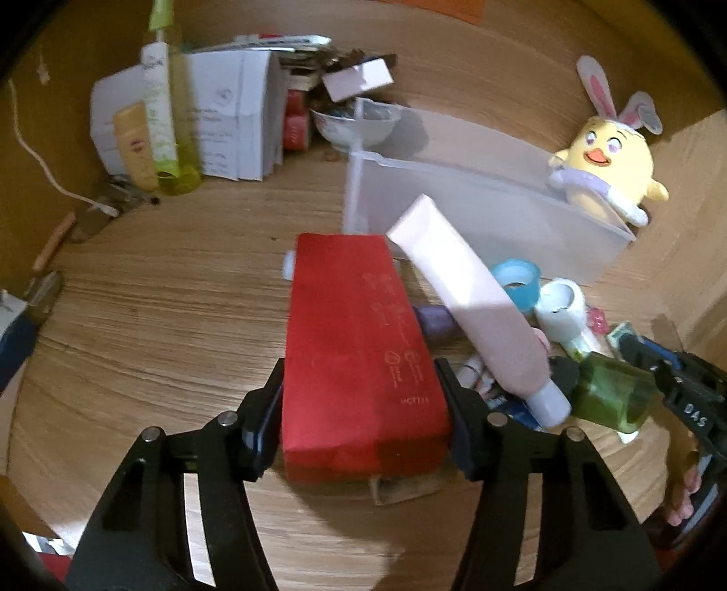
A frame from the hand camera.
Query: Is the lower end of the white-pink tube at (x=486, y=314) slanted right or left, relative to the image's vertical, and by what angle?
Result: Right by 36 degrees.
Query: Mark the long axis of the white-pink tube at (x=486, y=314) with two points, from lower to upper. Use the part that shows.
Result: (x=557, y=425) and (x=403, y=211)
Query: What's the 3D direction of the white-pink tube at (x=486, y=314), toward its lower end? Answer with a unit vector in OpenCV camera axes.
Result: (0.54, 0.79, -0.30)
